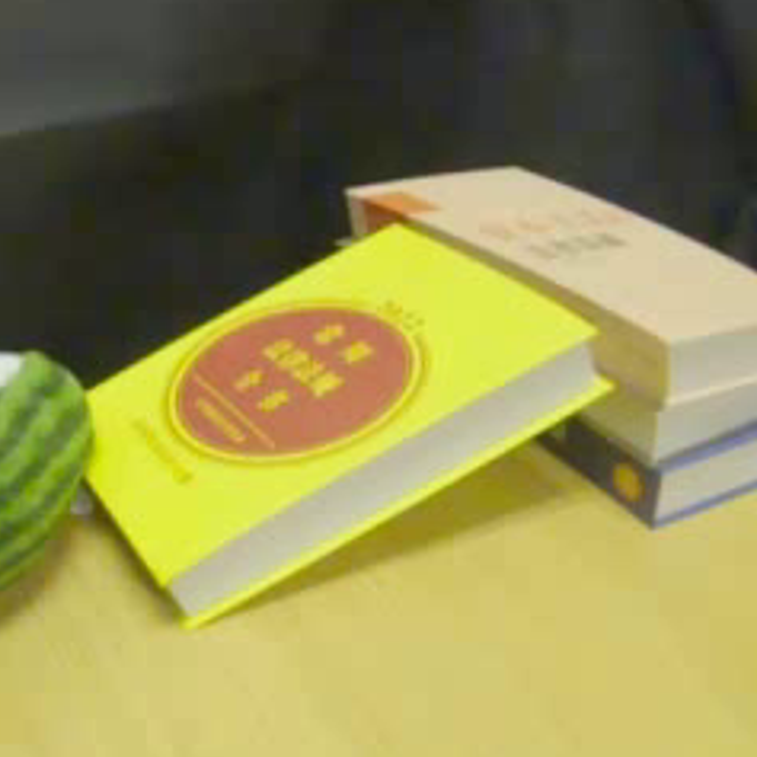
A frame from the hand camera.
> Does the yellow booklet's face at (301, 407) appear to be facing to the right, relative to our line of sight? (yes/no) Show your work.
Normal (right, down, forward): (-0.23, -0.75, -0.62)
Result: No.
